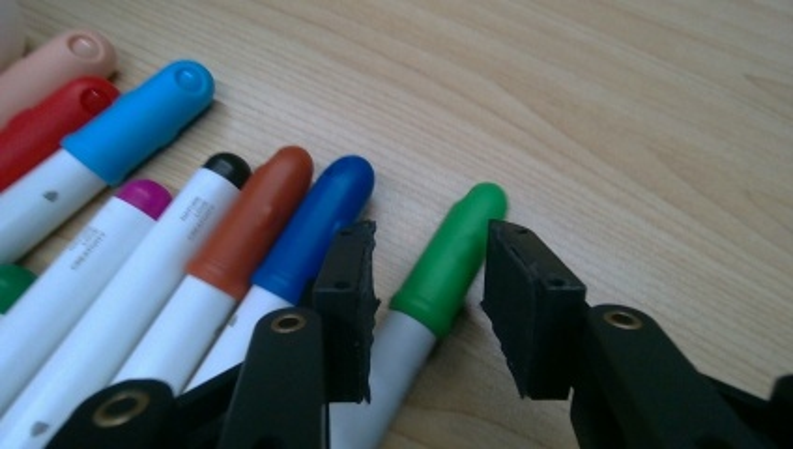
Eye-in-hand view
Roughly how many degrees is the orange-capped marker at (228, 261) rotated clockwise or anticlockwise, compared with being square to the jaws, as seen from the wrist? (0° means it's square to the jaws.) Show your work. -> Ends: upper (301, 149); lower (142, 395)
Axis, lower to upper (right, down, forward): [0.43, -0.84, 0.34]
Fingers: [-0.01, -0.31, 0.95]
Result: clockwise by 31°
